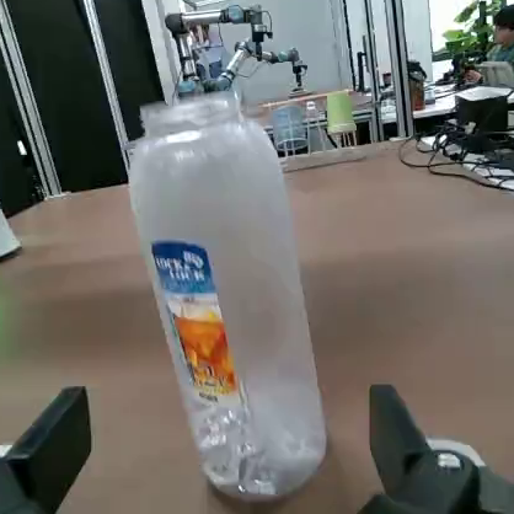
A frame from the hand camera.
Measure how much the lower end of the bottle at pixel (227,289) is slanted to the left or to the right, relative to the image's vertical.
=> 14° right.
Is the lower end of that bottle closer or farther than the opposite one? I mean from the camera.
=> Farther.
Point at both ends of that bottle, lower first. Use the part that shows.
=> (279,496) and (180,99)
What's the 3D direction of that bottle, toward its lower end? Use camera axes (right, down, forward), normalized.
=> x=0.21, y=0.92, z=0.33
